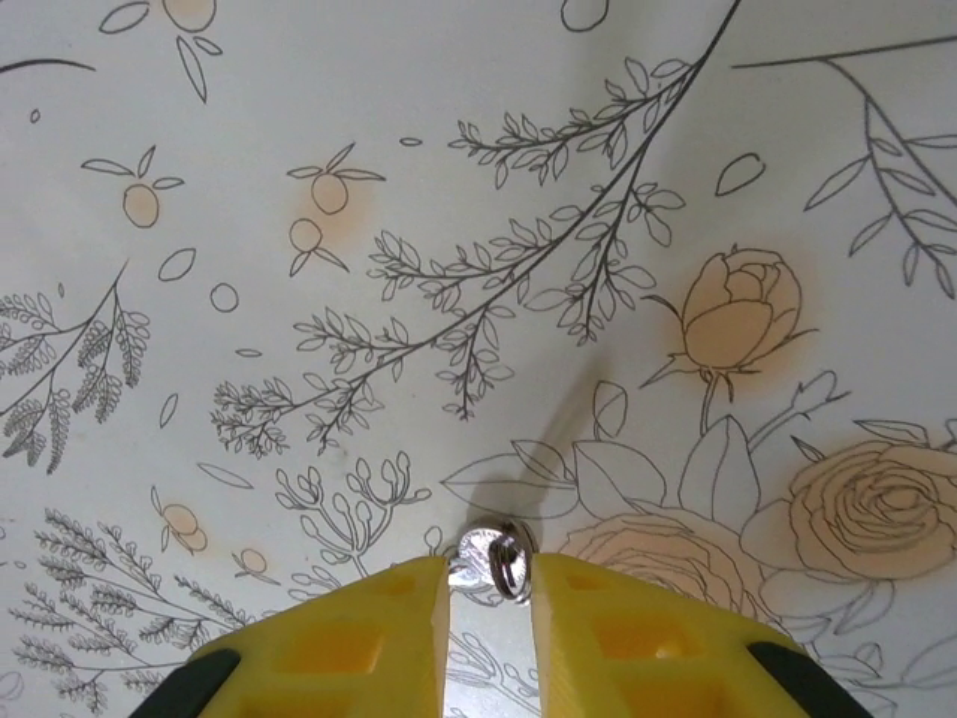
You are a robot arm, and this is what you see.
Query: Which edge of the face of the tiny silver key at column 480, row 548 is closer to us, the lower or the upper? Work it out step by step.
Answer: Normal (right, down, forward): [-0.35, 0.35, -0.87]
Result: the upper edge
